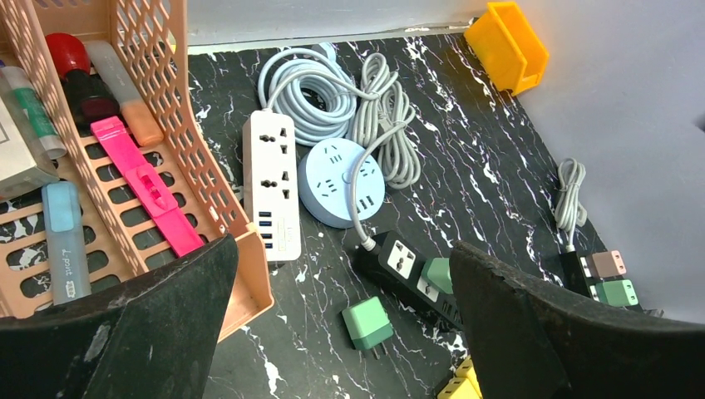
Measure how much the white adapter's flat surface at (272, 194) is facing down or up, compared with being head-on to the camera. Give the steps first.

Normal (right, down, forward): [0.50, -0.24, -0.83]
Result: 15 degrees up

